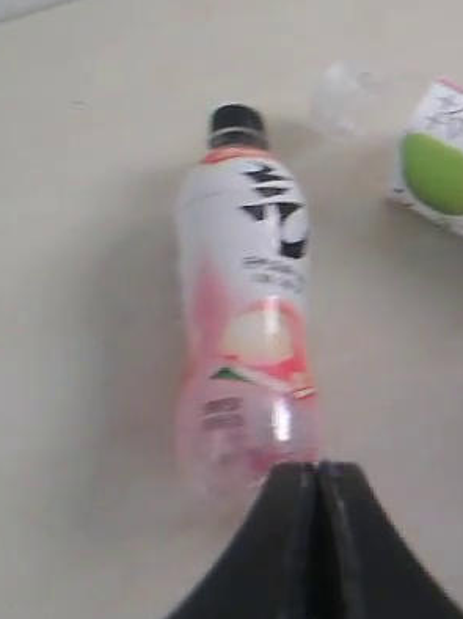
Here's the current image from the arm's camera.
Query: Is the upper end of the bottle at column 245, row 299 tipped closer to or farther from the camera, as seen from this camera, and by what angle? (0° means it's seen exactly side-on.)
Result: 28 deg farther from the camera
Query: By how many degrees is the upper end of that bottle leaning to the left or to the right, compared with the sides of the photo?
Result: 2 deg to the left
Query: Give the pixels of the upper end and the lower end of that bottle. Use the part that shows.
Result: column 237, row 104 and column 252, row 492
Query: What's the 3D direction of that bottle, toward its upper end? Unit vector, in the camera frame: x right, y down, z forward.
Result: (-0.03, -0.90, 0.44)
